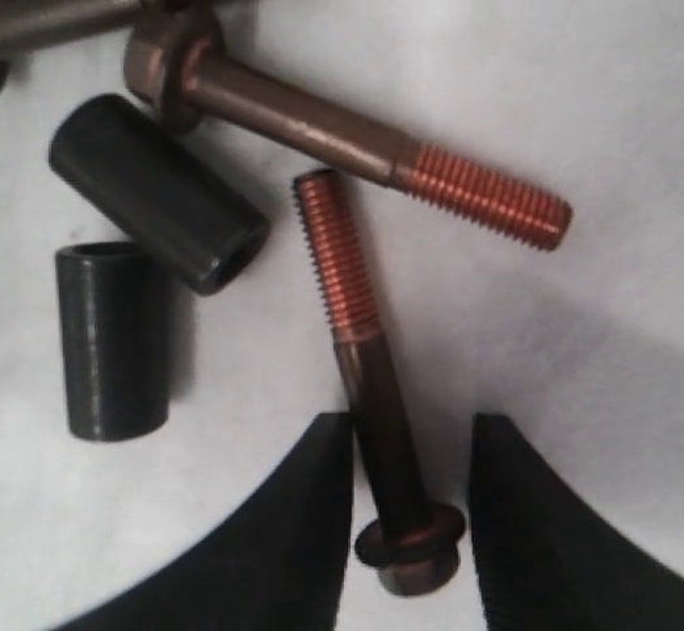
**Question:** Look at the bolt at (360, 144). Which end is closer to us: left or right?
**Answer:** Right

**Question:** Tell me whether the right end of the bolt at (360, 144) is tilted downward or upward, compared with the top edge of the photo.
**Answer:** Down

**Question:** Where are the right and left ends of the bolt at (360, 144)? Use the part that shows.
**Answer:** (566, 229) and (129, 46)

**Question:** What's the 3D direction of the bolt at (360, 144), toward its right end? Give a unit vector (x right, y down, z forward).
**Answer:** x=0.91, y=0.39, z=-0.12

